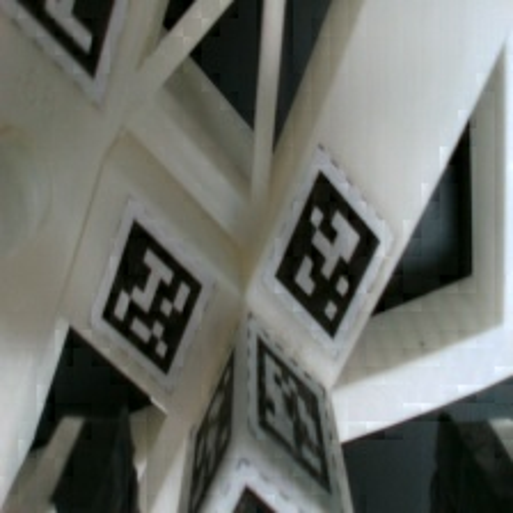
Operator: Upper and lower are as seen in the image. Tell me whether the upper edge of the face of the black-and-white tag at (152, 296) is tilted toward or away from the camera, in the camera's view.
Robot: Toward
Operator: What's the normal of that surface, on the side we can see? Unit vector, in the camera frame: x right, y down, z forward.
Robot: (0.00, 0.40, -0.92)
